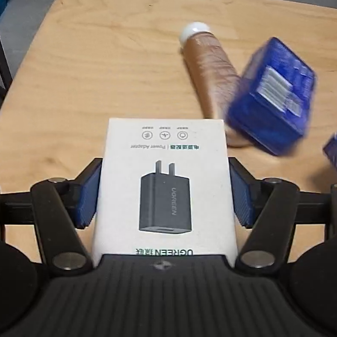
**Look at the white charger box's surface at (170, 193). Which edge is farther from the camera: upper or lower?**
the upper edge

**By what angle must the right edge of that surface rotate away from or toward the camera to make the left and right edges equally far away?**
turn it 1 degree toward the camera

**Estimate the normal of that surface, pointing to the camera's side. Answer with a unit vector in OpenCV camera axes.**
x=0.01, y=-0.53, z=-0.85

